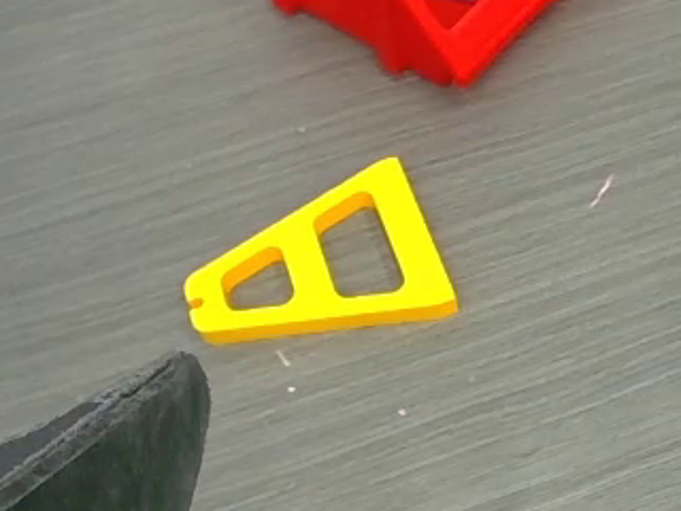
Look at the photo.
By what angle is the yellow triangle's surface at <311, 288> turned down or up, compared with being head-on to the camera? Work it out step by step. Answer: Normal (right, down, forward): [-0.20, -0.52, -0.83]
Result: 30° up.
